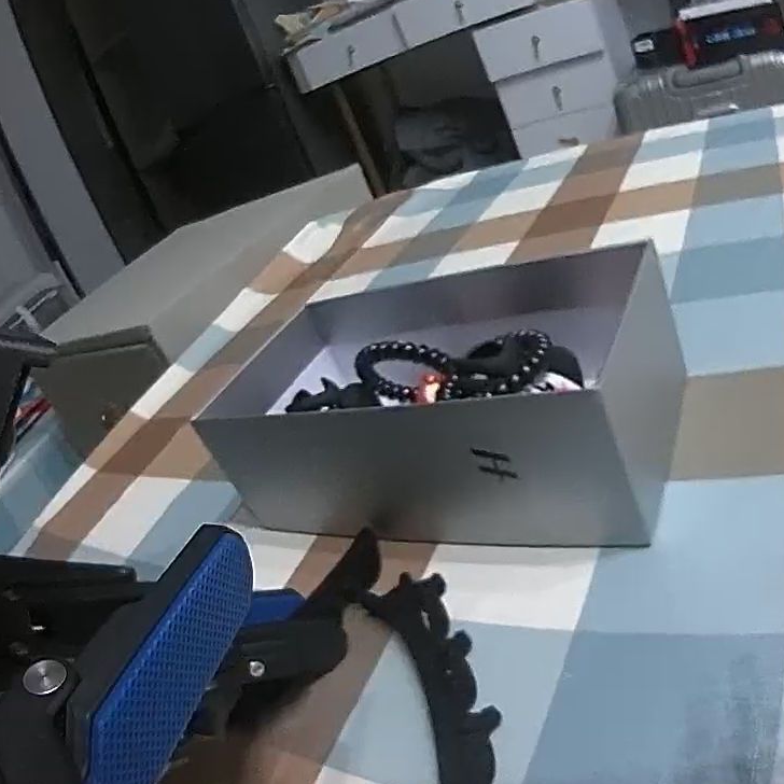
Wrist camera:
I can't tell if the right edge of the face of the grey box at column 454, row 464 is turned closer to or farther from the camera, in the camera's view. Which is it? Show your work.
Normal (right, down, forward): x=-0.45, y=0.60, z=-0.66
Result: closer
